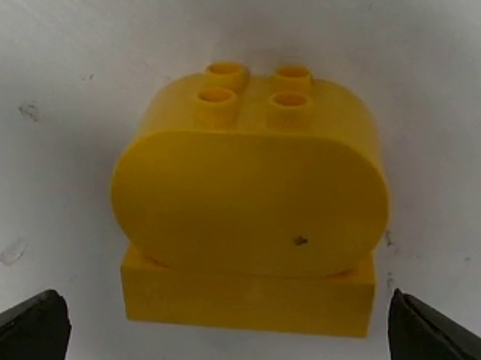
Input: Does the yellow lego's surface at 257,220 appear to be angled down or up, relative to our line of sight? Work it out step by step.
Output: Normal (right, down, forward): (-0.10, 0.52, -0.85)
Result: Down.
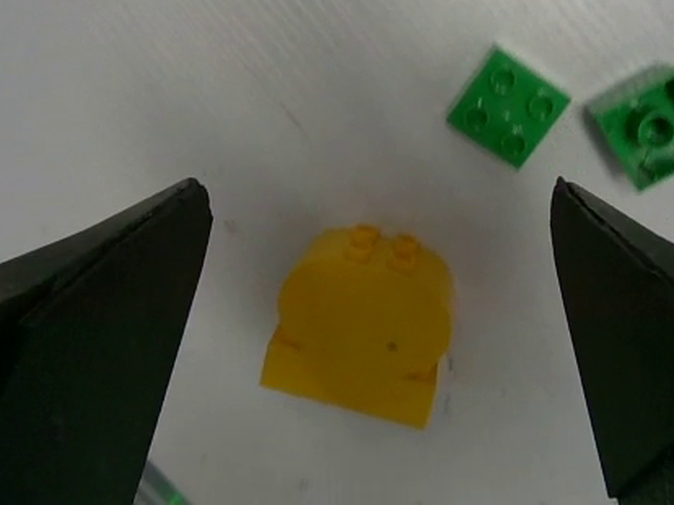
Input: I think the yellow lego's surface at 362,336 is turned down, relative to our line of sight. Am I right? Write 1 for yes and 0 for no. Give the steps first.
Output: Normal (right, down, forward): (-0.18, 0.38, -0.91)
Result: 1
